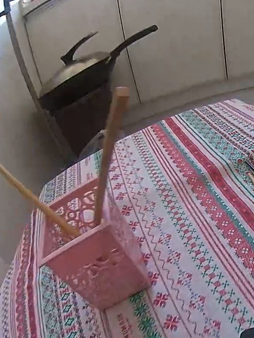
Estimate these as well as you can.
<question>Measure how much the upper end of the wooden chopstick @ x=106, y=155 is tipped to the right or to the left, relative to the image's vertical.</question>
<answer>Right by 11 degrees</answer>
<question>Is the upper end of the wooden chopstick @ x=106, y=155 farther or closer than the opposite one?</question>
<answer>Closer</answer>
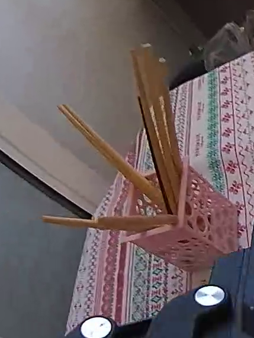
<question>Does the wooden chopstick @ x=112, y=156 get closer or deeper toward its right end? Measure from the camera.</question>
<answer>Closer</answer>
